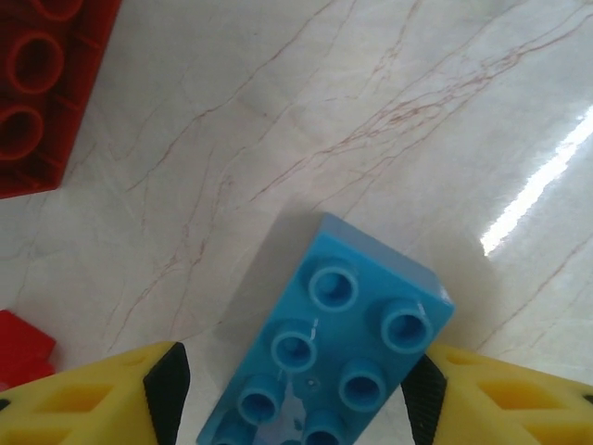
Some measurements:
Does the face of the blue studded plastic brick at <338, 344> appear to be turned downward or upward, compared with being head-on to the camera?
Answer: down
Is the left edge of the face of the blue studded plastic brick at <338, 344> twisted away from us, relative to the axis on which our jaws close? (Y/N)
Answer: Y
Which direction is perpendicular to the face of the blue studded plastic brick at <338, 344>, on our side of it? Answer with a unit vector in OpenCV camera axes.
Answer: x=-0.15, y=0.22, z=-0.96
